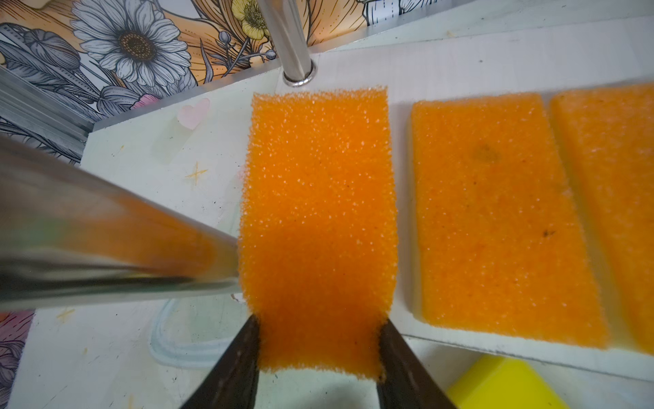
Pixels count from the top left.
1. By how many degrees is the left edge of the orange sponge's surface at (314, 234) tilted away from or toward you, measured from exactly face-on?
away from me by 3°
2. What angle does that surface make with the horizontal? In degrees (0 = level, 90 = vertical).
12°
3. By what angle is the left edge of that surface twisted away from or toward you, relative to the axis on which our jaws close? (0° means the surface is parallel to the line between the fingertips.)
away from me by 3°
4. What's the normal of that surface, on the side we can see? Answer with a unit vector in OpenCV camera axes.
(-0.01, -0.24, -0.97)
